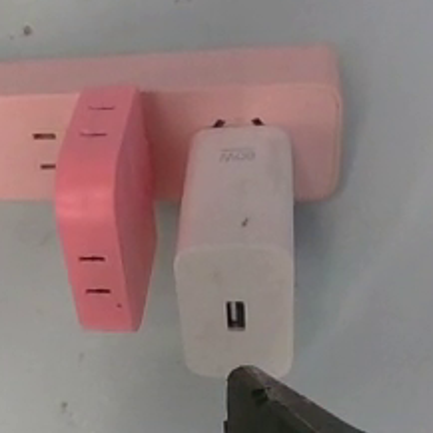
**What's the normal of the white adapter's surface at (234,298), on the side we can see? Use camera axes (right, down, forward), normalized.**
(0.03, 0.63, -0.78)

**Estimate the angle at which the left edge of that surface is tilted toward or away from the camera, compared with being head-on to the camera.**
toward by 3 degrees

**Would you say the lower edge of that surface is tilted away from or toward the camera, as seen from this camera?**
away

